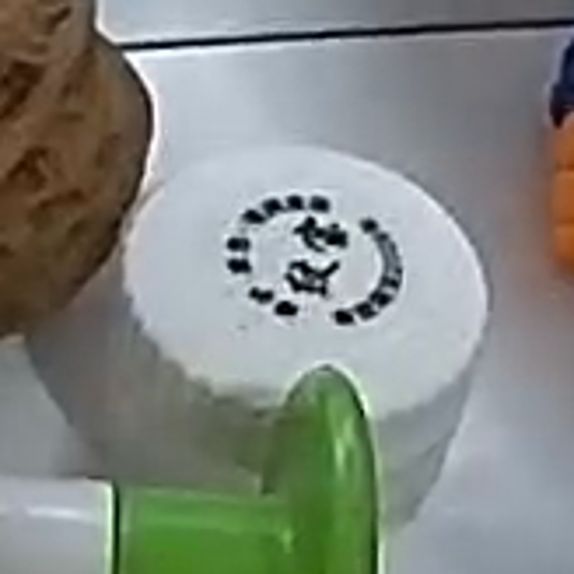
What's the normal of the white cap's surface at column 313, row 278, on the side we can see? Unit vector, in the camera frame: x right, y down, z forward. [0.19, -0.65, -0.74]
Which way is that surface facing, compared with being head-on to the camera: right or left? Right.
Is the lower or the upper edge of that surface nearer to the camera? Lower.
